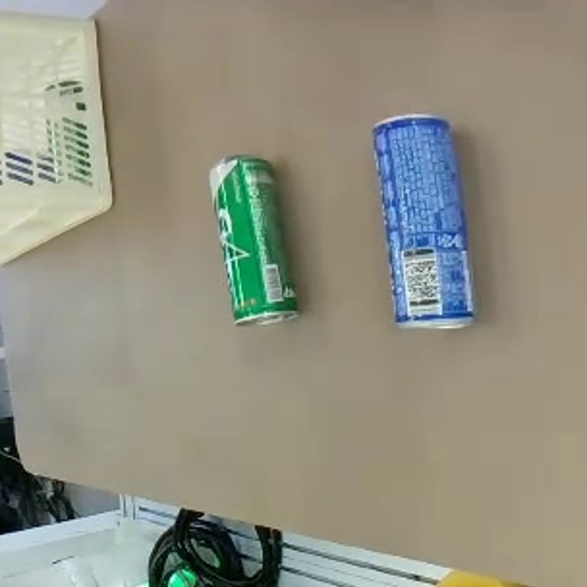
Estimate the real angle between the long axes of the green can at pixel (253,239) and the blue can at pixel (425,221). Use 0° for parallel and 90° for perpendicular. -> 3°
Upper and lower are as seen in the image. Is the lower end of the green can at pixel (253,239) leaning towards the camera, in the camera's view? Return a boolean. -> True
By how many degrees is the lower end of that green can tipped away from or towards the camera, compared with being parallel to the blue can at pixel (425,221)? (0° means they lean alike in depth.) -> Towards the camera by 2°
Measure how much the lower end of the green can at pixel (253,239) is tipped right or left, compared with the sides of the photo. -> Right by 9°
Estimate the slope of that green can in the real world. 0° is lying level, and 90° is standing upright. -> 0°
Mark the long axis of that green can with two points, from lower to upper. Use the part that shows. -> (265,323) and (240,156)
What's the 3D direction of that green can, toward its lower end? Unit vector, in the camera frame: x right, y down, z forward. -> (0.14, 0.98, -0.11)
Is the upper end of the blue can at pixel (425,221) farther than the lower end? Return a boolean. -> True
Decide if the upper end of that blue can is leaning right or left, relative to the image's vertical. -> Left
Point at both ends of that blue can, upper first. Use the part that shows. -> (407,115) and (437,328)
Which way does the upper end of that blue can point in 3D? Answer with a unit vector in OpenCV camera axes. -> (-0.11, -0.99, 0.08)
